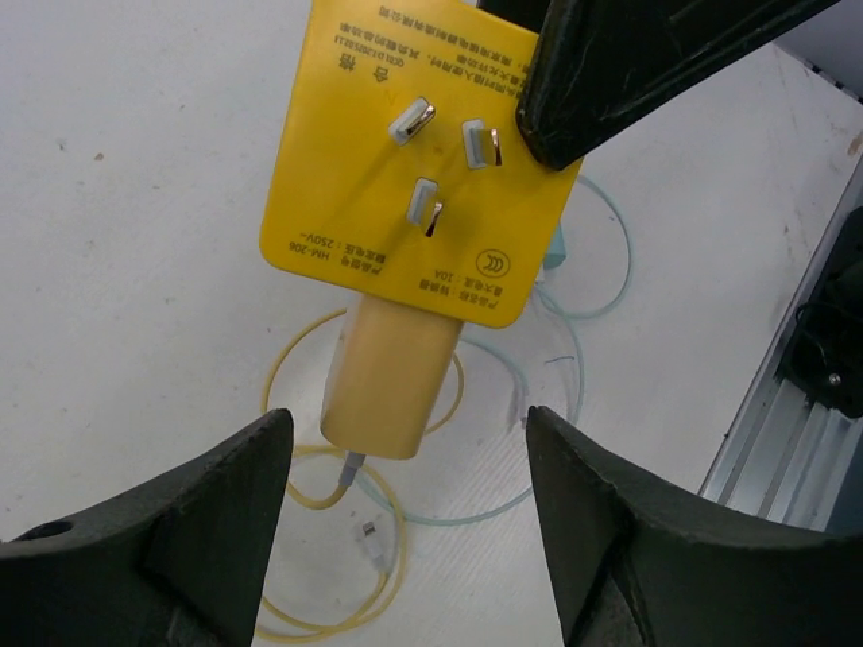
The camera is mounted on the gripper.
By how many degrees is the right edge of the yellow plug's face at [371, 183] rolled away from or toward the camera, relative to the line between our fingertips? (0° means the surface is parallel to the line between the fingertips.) 2 deg away
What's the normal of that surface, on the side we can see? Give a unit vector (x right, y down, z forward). x=0.04, y=0.35, z=-0.94
